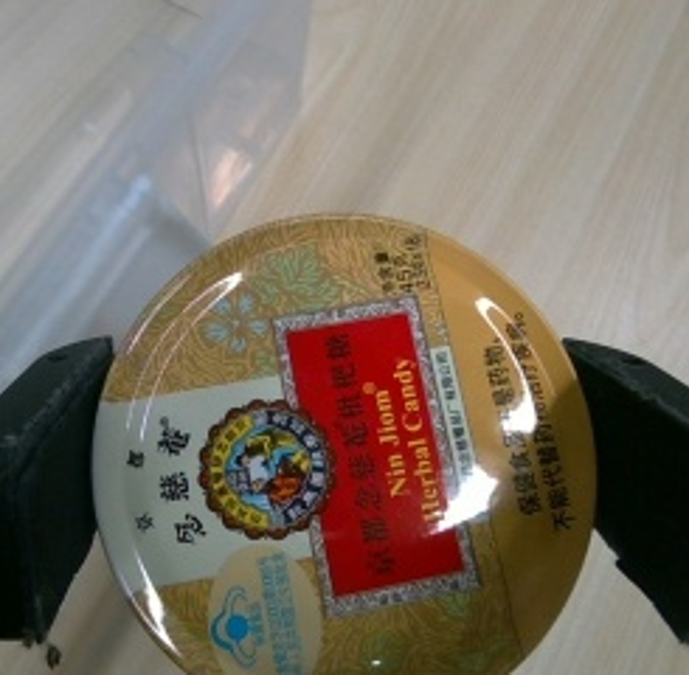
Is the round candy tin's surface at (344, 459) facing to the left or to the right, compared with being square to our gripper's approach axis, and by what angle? 2° to the right
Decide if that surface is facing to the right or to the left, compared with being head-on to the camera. to the right
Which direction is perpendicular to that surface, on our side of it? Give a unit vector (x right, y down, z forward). x=0.14, y=-0.11, z=-0.98
